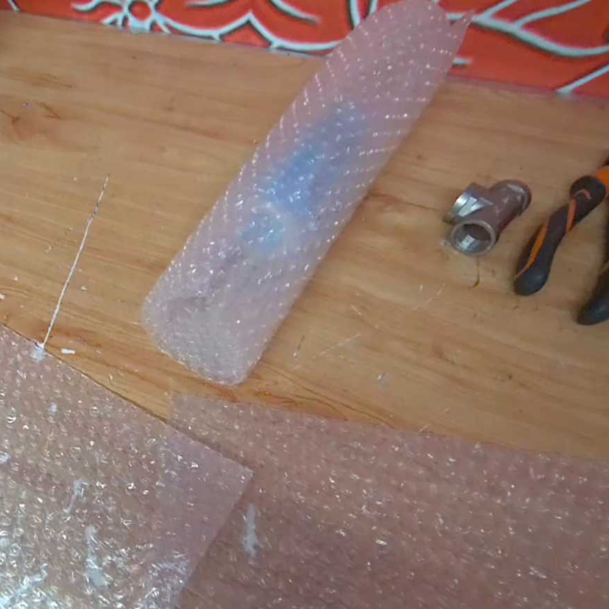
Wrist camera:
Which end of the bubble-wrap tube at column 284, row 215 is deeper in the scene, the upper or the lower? upper
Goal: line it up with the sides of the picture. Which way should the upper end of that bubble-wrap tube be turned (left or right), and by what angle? turn it 34 deg left
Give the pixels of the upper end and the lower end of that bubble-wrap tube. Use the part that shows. column 430, row 1 and column 182, row 364
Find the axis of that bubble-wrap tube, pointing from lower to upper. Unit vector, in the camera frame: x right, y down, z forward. x=0.39, y=-0.66, z=0.64
